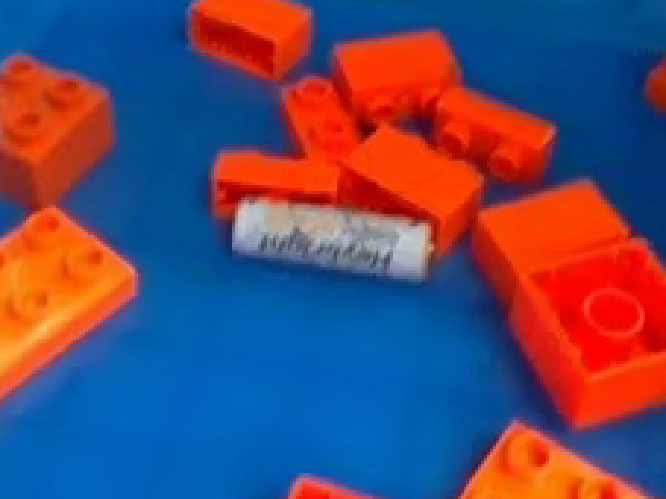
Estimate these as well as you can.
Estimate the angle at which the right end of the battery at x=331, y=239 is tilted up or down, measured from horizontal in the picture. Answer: 8 deg down
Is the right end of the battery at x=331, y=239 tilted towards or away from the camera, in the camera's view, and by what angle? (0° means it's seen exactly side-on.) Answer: 5 deg towards
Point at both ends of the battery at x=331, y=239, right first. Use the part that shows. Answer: x=430, y=253 and x=232, y=224
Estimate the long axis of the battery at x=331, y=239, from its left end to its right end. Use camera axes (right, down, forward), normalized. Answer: x=0.99, y=0.14, z=-0.09
